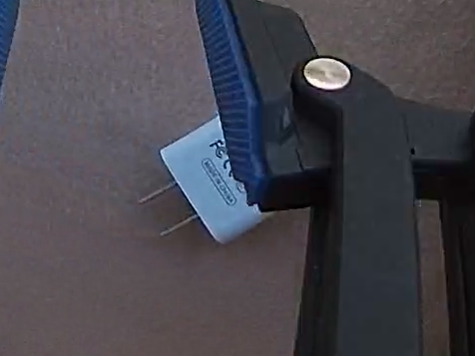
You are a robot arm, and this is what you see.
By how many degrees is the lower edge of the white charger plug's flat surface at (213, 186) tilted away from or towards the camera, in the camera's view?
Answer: Away by 8°
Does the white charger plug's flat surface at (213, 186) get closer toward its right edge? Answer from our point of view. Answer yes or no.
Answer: Yes
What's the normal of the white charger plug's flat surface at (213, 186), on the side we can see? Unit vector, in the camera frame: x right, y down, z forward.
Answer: [-0.12, 0.13, -0.99]
